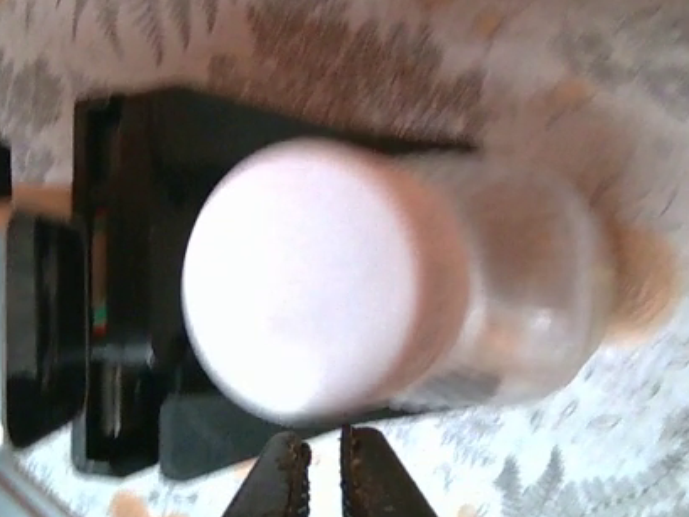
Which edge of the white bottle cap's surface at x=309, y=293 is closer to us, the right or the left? The right edge
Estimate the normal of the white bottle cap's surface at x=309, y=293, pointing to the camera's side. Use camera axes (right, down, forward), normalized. x=-0.33, y=-0.04, z=-0.94
